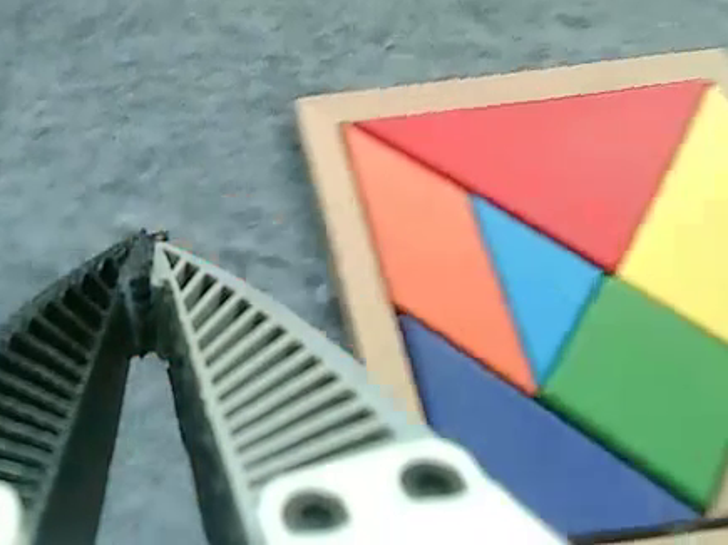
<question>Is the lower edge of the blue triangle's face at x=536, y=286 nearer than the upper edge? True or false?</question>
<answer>true</answer>
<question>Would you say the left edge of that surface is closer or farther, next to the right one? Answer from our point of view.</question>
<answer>closer</answer>
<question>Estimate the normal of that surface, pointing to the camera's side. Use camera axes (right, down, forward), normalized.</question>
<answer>(0.18, -0.37, -0.91)</answer>
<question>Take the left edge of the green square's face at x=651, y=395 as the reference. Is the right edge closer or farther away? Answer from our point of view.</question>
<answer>farther away</answer>
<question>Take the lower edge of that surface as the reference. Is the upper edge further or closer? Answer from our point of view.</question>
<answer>further</answer>
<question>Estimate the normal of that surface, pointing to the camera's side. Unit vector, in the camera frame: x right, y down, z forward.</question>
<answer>(0.19, -0.36, -0.91)</answer>
